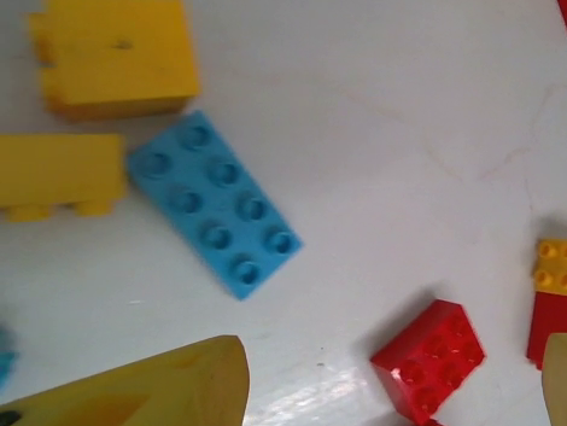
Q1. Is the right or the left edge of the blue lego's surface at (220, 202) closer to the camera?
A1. left

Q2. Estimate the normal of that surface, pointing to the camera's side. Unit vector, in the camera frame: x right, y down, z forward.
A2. (0.36, 0.00, -0.93)

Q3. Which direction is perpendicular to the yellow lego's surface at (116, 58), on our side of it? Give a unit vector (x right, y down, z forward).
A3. (0.36, 0.00, -0.93)

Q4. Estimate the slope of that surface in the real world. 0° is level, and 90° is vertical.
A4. 1°

